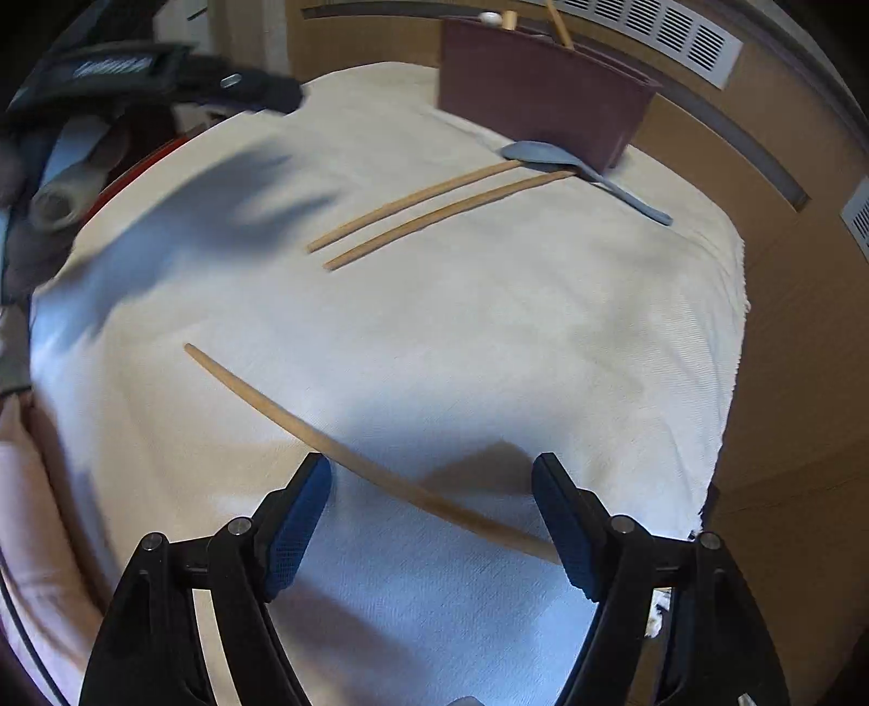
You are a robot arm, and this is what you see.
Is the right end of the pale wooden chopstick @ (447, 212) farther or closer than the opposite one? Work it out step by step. Ends: right (574, 170); left (325, 268)
Axis, left to right (right, down, forward): [0.80, -0.51, 0.32]
Result: Farther
